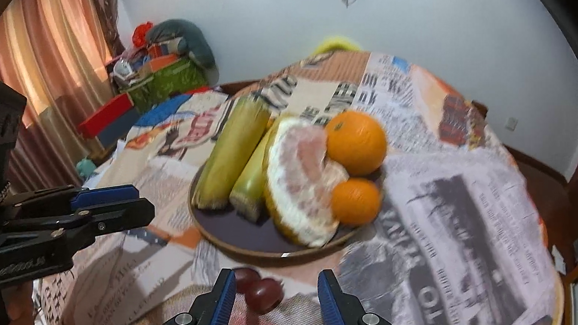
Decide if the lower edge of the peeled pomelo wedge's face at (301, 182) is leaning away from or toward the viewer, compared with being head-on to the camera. Toward the viewer.
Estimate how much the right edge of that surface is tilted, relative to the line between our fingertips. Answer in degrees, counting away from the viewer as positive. 16
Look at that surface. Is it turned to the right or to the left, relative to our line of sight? To the right.
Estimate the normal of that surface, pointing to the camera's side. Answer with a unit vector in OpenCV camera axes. x=0.33, y=-0.53, z=-0.78
